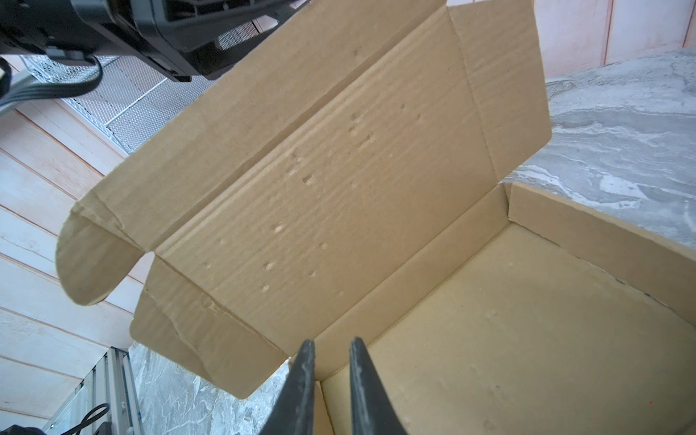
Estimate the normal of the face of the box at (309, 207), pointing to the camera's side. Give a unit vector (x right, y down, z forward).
(0.44, 0.47, -0.77)
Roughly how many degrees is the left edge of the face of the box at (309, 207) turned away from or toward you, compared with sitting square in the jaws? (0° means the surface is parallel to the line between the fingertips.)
22 degrees toward me.
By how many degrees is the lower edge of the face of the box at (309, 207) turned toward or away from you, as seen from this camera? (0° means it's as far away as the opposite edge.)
27 degrees away from me.
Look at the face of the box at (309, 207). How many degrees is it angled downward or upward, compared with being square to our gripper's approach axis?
3 degrees downward.
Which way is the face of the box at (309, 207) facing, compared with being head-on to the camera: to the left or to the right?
To the right.
